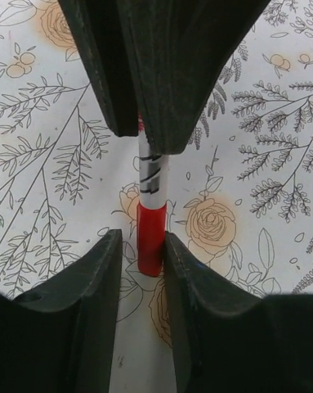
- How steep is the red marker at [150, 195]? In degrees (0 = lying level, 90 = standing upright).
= 61 deg
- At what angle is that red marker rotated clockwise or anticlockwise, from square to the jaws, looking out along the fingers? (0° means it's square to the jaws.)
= 2 deg anticlockwise
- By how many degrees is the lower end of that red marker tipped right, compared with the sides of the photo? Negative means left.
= 2
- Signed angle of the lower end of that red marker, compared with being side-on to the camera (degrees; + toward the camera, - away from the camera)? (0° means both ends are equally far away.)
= -47
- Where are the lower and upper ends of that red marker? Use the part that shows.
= [152, 276] and [148, 114]
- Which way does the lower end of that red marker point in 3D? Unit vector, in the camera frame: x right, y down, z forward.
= (0.01, 0.72, 0.69)
